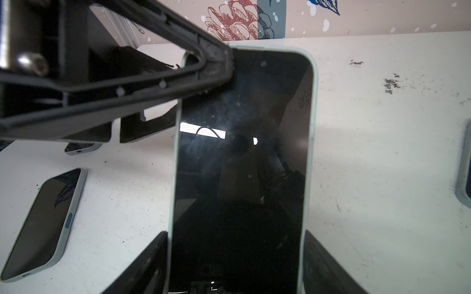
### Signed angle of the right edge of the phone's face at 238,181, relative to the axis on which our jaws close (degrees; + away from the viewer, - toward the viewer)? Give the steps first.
Normal (right, down, forward): [-0.02, 0.02, -1.00]
Line between the fingertips: [1.00, 0.00, 0.01]
Result: -2

